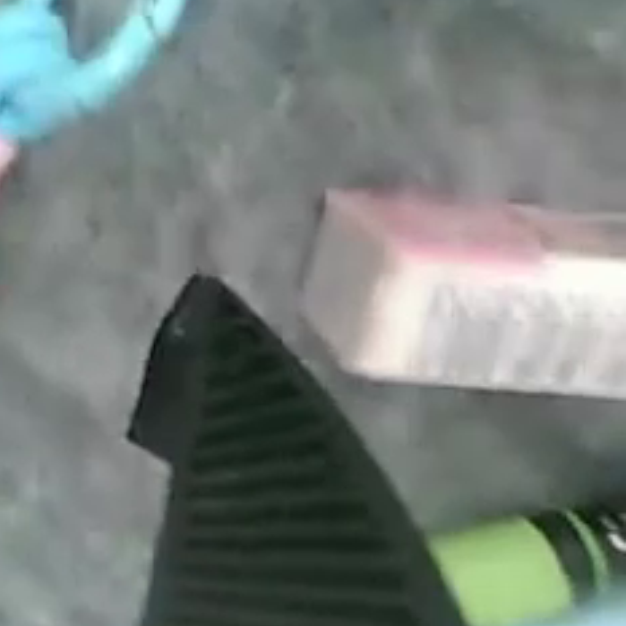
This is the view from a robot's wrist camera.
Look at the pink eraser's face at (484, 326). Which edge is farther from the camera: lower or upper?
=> The lower edge
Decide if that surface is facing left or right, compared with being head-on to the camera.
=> Right
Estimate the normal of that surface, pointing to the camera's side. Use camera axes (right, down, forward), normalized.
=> [0.39, 0.46, -0.80]
